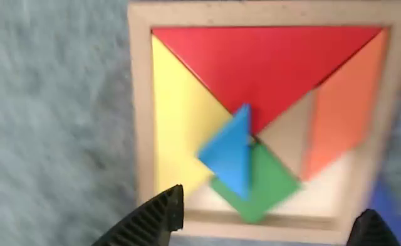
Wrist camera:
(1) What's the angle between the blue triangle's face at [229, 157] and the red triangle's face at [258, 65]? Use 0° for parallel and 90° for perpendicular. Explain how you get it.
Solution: Normal (right, down, forward): (-0.12, 0.31, -0.94)
Other normal: (-0.09, 0.28, -0.95)
Result: 2°
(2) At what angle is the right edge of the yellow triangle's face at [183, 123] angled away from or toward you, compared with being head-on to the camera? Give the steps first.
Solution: Normal (right, down, forward): (-0.11, 0.29, -0.95)
Result: toward me by 10°
